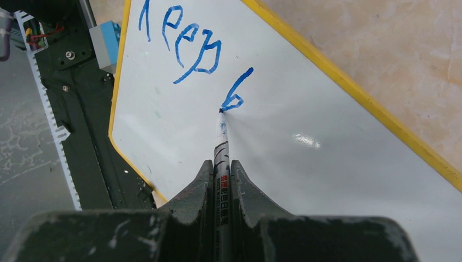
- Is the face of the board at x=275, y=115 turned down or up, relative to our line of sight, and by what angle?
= down by 26 degrees
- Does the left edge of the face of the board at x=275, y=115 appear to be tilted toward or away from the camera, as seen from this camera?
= away
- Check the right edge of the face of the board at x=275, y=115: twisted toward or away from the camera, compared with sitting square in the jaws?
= toward
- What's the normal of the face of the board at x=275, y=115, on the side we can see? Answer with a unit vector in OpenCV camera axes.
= x=-0.52, y=0.46, z=-0.72
